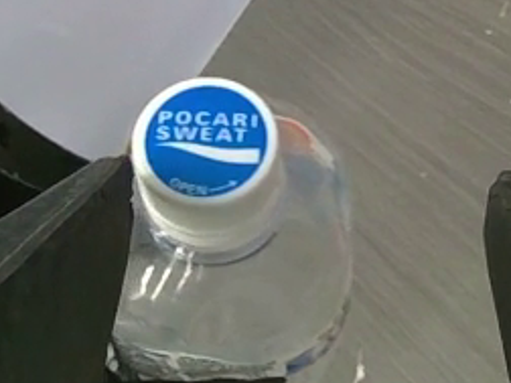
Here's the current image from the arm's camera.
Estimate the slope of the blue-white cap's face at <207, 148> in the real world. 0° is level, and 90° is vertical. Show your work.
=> Normal (right, down, forward): [-0.05, -0.32, -0.95]
Up: [-0.69, -0.30, -0.66]
Result: 41°
